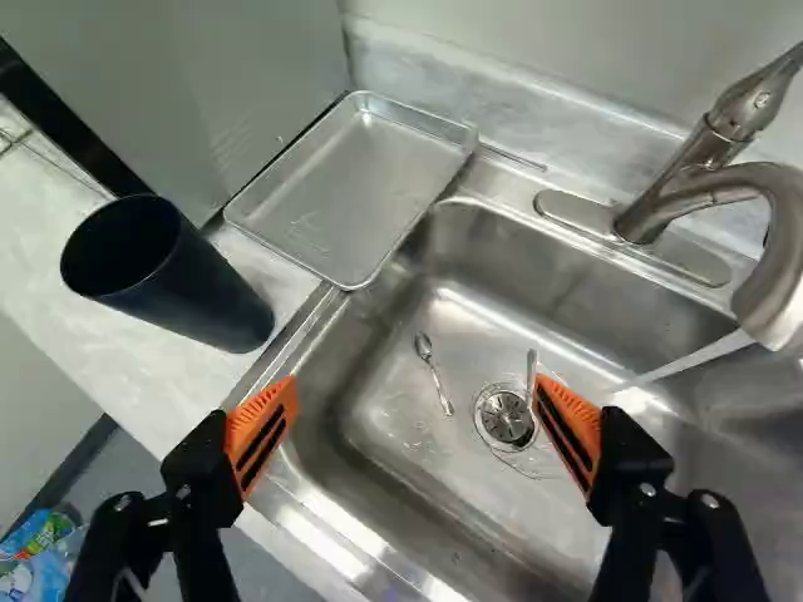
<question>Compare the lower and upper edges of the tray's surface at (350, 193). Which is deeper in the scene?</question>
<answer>the upper edge</answer>
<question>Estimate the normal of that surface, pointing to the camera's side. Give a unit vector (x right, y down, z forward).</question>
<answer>(-0.05, -0.43, -0.90)</answer>
